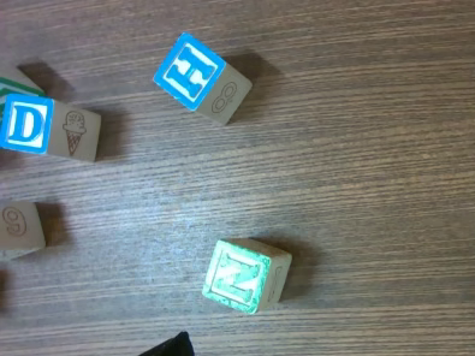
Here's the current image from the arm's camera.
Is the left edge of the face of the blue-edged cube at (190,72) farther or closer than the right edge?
Farther.

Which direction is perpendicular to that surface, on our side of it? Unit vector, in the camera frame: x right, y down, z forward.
[-0.44, -0.08, -0.89]

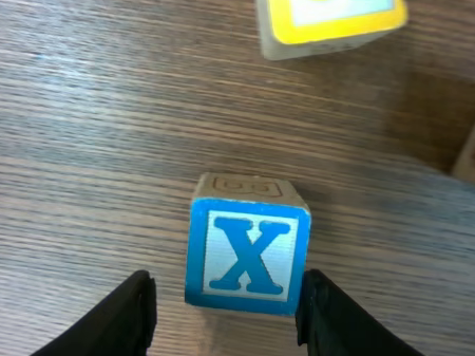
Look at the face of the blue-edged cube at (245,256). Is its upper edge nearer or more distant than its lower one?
Nearer.

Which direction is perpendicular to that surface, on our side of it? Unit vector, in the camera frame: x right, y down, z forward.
[0.06, 0.26, -0.96]

